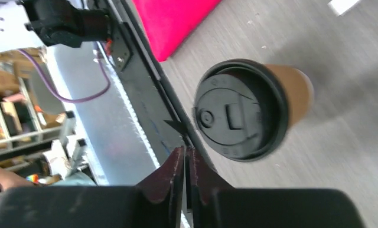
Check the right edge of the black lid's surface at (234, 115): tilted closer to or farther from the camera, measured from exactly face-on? closer
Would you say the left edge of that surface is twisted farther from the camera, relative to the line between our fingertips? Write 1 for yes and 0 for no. 1
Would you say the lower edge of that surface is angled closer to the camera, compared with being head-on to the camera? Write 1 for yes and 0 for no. 0
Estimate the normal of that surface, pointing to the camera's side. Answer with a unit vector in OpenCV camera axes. x=-0.72, y=0.24, z=-0.65
